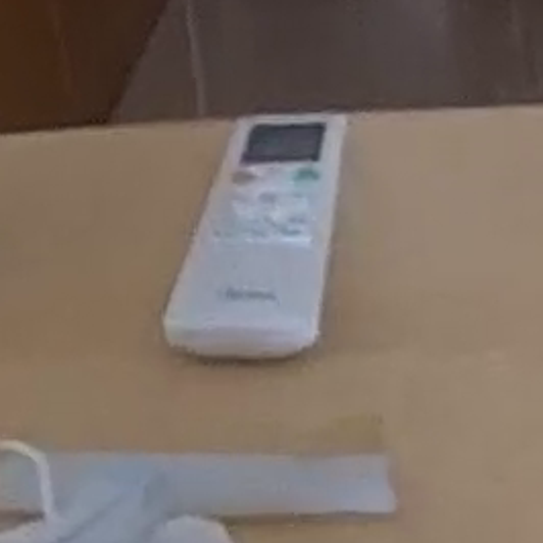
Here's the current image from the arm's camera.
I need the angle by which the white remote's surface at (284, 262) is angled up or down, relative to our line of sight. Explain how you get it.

Normal (right, down, forward): [-0.07, -0.89, -0.45]
Result: Up by 64 degrees.

